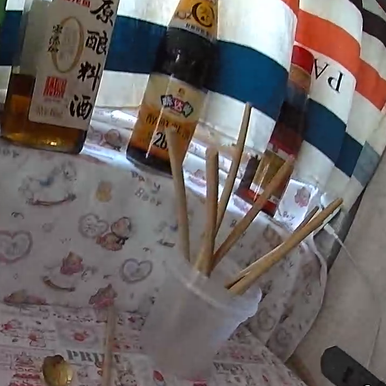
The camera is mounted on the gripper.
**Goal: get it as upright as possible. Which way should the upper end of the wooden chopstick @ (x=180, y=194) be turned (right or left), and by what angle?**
turn it 25 degrees right

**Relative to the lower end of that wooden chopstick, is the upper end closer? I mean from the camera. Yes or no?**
yes

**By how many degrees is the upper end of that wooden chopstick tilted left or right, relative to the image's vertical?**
6 degrees left

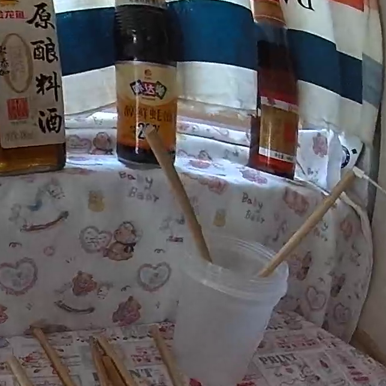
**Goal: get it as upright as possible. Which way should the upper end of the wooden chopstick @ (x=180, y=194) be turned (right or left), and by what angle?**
turn it 26 degrees right

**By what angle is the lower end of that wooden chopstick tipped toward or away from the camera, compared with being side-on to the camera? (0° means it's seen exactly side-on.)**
39 degrees away

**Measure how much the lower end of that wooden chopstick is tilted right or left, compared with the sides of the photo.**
24 degrees right

